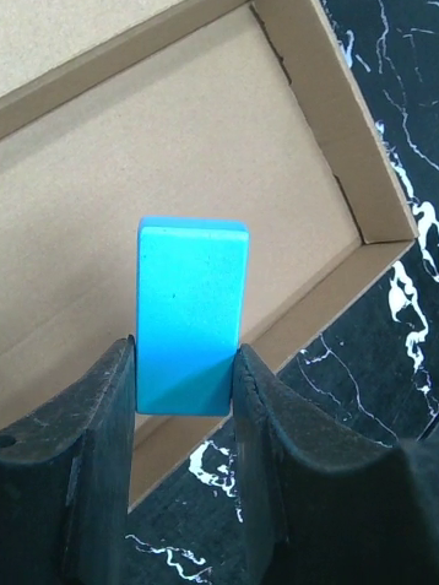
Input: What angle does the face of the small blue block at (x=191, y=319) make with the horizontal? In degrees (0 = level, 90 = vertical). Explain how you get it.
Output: Normal (right, down, forward): x=0.09, y=0.36, z=-0.93
Up: x=0.49, y=0.07, z=-0.87
Result: 29°
